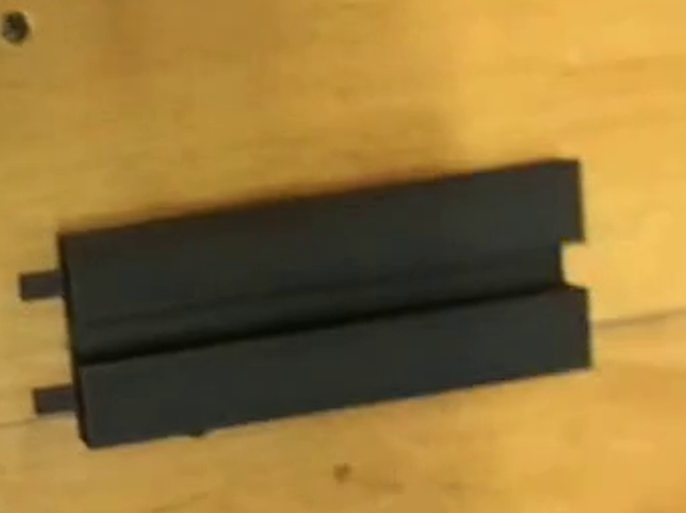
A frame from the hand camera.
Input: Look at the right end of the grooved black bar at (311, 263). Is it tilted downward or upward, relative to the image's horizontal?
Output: up
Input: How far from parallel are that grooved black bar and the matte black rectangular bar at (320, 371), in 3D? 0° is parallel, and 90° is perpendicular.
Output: 1°
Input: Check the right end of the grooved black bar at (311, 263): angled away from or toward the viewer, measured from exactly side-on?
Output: away
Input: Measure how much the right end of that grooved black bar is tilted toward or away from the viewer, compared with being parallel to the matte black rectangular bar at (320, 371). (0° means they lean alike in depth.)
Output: 1° toward
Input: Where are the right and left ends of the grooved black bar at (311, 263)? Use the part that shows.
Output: (586, 213) and (65, 307)
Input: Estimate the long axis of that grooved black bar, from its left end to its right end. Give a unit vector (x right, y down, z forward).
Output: x=0.93, y=-0.16, z=0.32
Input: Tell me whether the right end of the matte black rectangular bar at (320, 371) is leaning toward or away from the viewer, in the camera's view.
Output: away
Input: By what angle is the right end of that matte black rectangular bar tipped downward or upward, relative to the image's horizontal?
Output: 10° up
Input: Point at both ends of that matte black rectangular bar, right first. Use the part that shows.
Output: (591, 325) and (77, 412)
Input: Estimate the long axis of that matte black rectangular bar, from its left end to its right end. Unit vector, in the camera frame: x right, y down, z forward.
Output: x=0.93, y=-0.16, z=0.33
